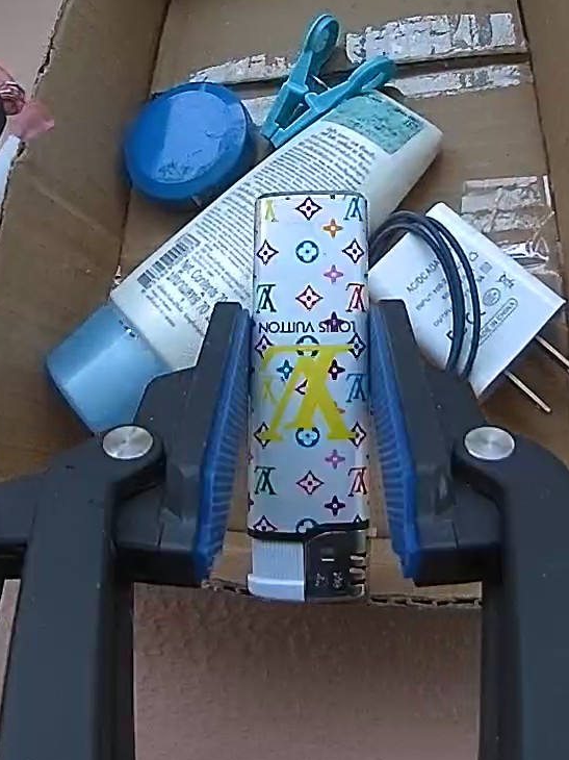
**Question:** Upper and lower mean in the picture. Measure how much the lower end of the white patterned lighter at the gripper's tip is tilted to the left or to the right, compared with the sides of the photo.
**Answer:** 0 degrees

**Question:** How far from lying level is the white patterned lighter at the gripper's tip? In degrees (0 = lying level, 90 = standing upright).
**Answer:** 1 degree

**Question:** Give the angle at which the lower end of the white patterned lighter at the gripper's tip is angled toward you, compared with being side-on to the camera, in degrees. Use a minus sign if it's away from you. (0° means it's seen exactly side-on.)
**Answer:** 8

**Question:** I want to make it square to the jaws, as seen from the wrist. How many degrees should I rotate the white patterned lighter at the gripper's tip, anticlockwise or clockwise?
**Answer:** Turn it 1 degree anticlockwise

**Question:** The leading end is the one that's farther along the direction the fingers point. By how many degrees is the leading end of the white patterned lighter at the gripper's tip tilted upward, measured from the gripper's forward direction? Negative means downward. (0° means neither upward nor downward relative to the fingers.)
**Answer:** 47

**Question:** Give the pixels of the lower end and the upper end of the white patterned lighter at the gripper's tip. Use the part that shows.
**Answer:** column 309, row 600 and column 312, row 192

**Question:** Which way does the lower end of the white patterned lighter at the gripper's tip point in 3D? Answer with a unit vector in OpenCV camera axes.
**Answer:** (-0.02, 0.99, -0.15)

